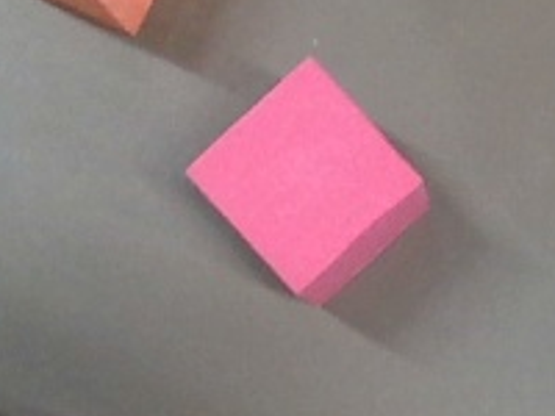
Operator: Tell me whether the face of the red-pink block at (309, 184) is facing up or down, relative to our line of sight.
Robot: up
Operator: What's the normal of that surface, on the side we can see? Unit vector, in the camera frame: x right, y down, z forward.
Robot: [-0.16, -0.16, -0.98]
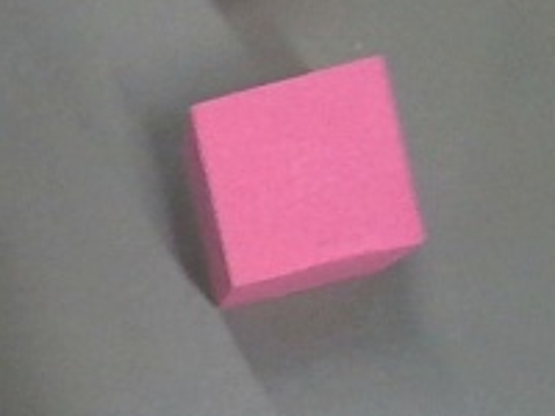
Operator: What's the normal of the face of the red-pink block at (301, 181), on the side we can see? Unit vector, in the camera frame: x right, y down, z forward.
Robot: [0.14, -0.19, -0.97]
